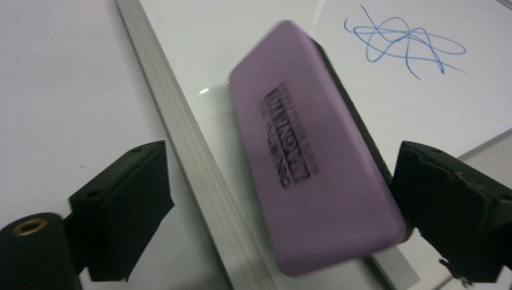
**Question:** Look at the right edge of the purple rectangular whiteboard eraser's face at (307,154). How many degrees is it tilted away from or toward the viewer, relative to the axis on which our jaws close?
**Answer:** toward by 43°

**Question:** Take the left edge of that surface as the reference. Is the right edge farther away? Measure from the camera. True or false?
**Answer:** false

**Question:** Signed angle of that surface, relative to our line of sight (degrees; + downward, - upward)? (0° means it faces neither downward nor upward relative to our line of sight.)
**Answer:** -11

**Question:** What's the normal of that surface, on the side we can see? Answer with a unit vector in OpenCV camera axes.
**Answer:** [-0.69, -0.18, -0.70]

